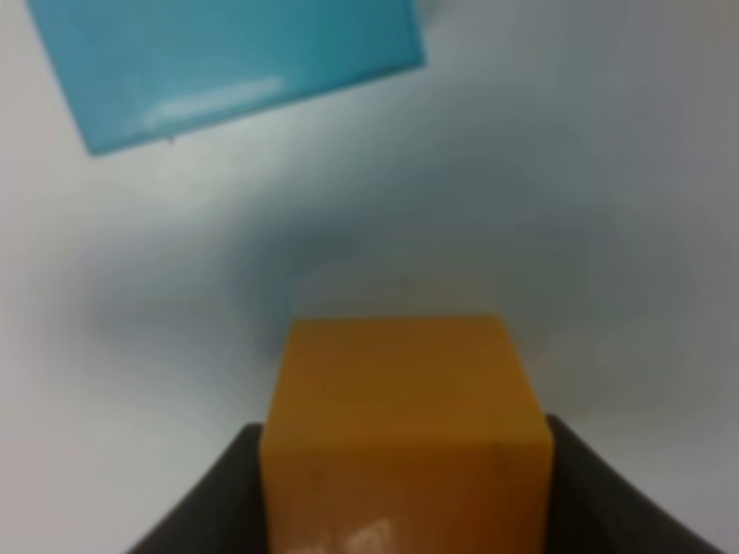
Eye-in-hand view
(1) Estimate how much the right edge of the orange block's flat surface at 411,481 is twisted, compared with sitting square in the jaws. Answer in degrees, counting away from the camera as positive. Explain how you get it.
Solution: Normal (right, down, forward): [0.05, 0.27, -0.96]
Line between the fingertips: [1.00, 0.01, 0.03]
Result: 1
